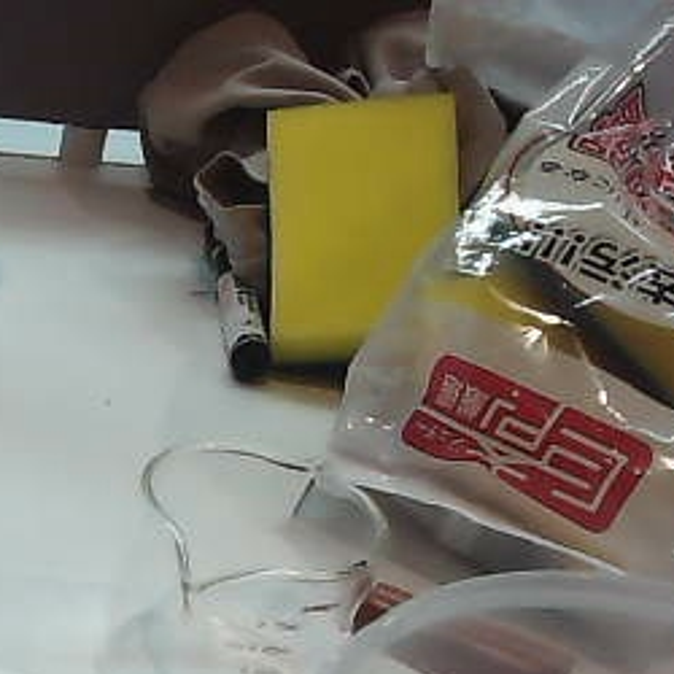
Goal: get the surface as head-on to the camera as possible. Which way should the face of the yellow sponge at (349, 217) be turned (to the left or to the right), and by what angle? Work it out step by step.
Normal (right, down, forward): [0.12, -0.45, -0.89]
Result: Turn it to the left by 8°
